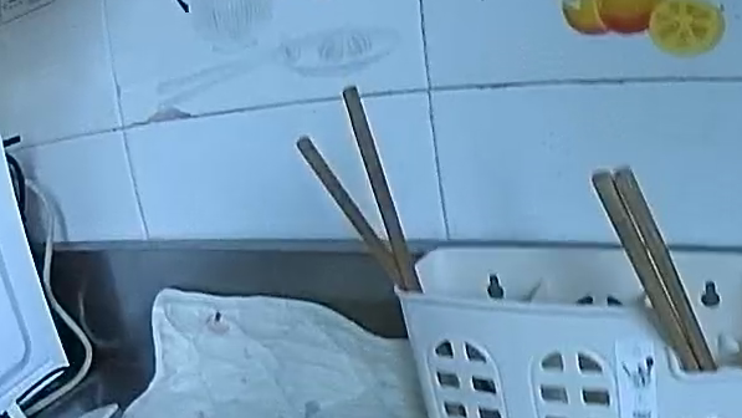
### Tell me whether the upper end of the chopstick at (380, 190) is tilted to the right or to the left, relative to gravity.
to the left

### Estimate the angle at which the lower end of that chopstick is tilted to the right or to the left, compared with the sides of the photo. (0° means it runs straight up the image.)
to the right by 18 deg

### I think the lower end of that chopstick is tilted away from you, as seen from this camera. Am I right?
yes

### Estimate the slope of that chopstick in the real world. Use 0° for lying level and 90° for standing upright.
80 deg

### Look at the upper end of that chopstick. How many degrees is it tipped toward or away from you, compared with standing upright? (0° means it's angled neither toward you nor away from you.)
away from me by 5 deg

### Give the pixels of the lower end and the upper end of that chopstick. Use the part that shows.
(415, 293) and (349, 86)

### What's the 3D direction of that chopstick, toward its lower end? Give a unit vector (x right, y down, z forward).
(0.32, 0.93, 0.18)

